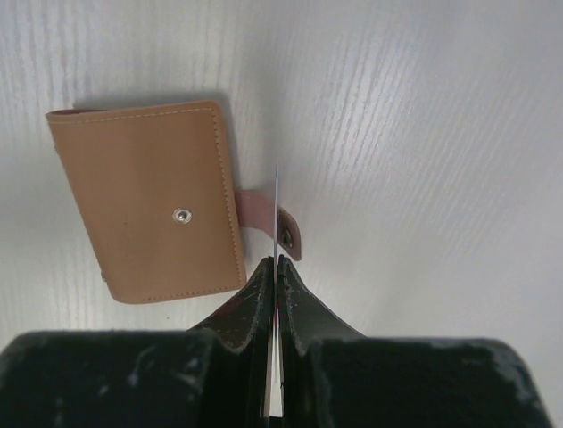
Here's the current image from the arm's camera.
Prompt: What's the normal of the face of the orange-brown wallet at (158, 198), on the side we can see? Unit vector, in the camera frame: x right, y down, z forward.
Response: [0.05, 0.48, -0.87]

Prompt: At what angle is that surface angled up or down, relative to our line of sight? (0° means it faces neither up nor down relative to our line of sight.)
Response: Down by 27°.

